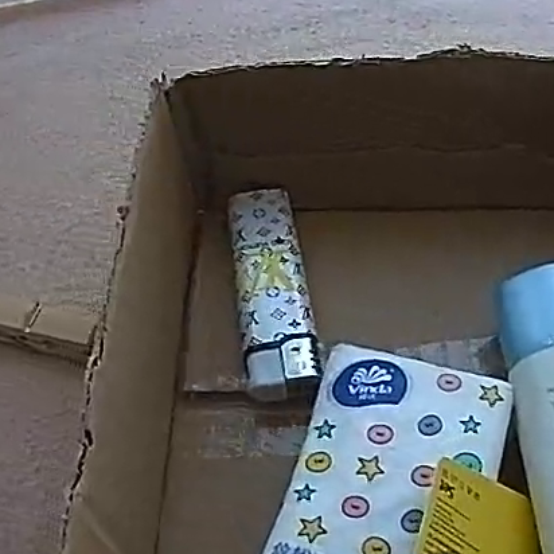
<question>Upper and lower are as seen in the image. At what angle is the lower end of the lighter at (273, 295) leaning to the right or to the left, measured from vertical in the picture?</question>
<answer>7 deg to the right</answer>
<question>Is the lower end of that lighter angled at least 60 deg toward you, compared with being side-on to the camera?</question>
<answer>nope</answer>
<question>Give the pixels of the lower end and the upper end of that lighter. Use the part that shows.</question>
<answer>(284, 401) and (260, 189)</answer>
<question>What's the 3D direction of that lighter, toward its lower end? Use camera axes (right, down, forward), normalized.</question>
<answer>(0.09, 0.77, -0.63)</answer>
